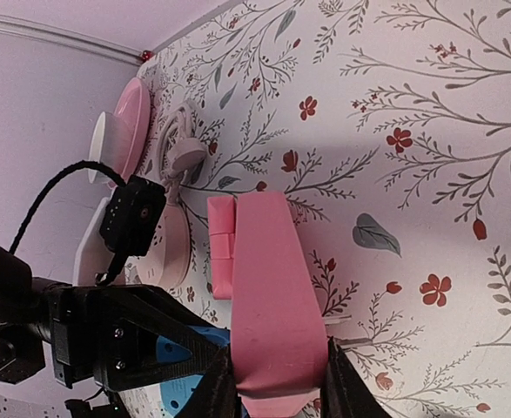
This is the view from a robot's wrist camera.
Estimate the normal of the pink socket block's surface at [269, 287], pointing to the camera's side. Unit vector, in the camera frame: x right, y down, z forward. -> (-0.04, -0.89, -0.45)
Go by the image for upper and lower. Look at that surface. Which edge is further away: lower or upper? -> the upper edge
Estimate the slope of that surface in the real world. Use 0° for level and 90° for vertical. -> 66°
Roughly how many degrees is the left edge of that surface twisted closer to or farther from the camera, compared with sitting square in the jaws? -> 1° closer to the camera
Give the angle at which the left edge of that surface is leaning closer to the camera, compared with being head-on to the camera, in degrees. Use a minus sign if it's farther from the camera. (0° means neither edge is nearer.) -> -2
